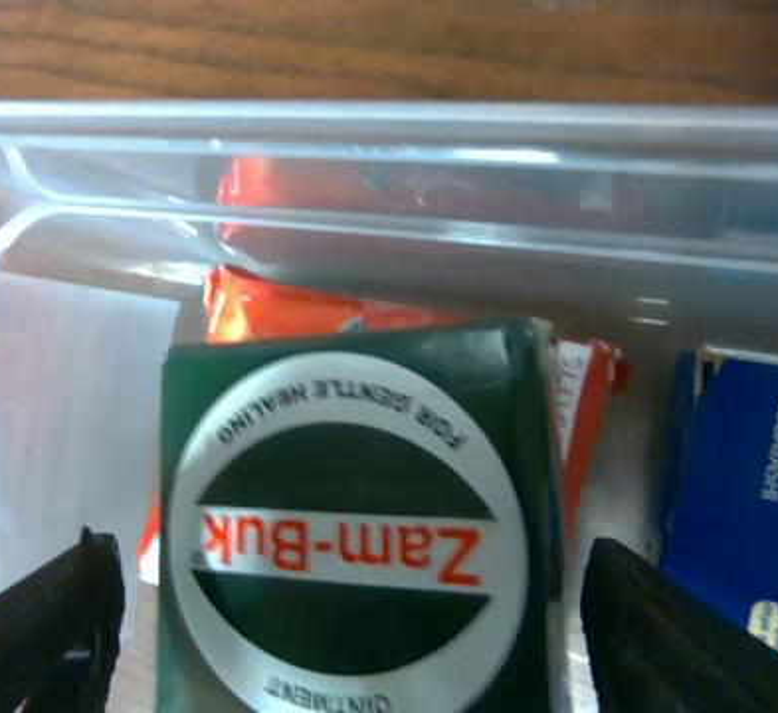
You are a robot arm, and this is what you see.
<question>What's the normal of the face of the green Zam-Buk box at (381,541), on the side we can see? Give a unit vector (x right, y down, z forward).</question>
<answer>(-0.13, 0.00, -0.99)</answer>
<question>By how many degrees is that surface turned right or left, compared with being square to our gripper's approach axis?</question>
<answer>Left by 11°.</answer>
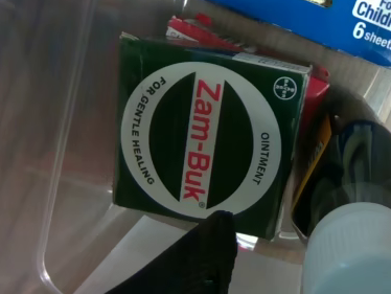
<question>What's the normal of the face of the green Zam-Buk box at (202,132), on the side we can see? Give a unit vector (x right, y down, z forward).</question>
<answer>(-0.36, 0.31, -0.88)</answer>
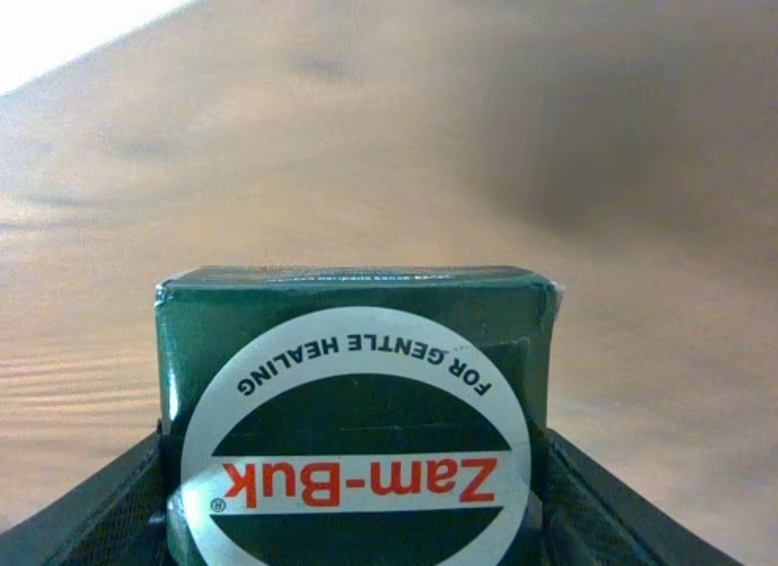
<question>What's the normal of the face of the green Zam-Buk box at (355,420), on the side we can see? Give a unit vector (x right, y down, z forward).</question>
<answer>(0.10, 0.09, -0.99)</answer>
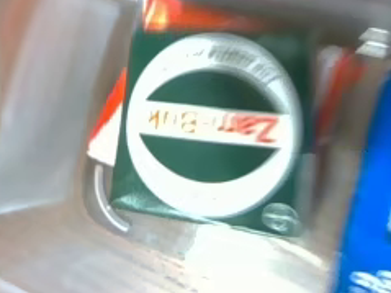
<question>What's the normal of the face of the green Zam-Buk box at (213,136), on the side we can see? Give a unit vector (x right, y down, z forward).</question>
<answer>(-0.29, 0.03, -0.96)</answer>
